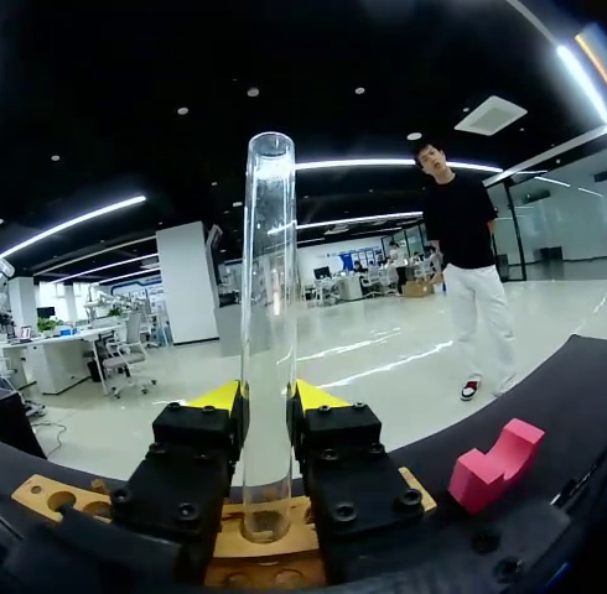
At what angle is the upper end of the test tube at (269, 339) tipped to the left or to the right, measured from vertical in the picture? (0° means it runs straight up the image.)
1 deg right
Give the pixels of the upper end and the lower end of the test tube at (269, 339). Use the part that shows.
(272, 132) and (267, 541)
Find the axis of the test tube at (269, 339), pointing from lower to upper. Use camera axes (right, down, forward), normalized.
(0.00, -1.00, 0.07)
